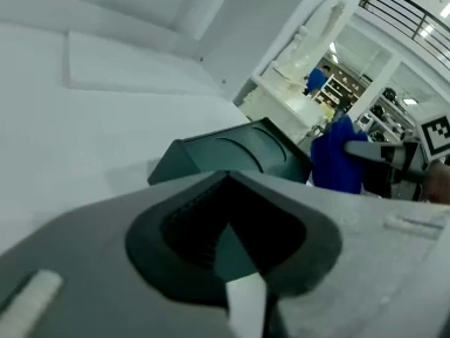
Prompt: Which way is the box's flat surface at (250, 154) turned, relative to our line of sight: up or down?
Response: Up.

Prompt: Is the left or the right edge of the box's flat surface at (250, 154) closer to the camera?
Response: Left.

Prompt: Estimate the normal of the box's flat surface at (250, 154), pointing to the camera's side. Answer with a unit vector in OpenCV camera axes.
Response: x=0.56, y=-0.53, z=-0.64

